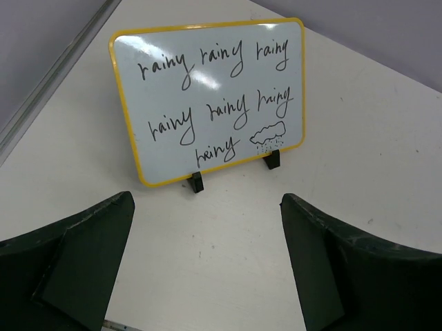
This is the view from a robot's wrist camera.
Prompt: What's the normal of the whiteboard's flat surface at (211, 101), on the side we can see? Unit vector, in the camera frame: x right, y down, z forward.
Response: (0.42, 0.28, -0.86)

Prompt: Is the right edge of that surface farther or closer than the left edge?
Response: Farther

